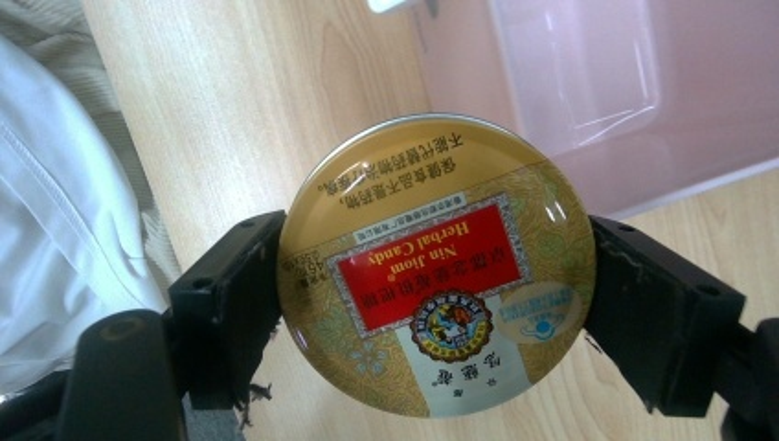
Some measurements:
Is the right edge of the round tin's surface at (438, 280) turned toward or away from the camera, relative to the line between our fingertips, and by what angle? toward by 1°
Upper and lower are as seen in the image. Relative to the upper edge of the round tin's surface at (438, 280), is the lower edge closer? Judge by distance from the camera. no
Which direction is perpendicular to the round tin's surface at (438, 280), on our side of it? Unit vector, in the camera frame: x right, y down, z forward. x=-0.02, y=0.20, z=-0.98
